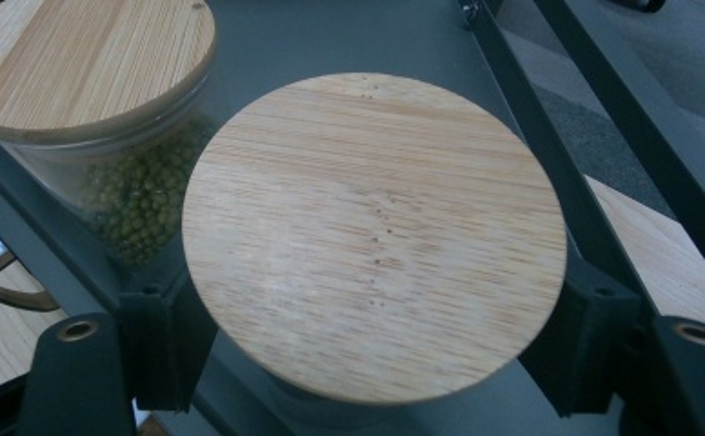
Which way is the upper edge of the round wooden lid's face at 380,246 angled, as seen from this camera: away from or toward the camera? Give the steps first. Normal (right, down, forward): x=0.08, y=-0.44, z=-0.89
Result: Away.
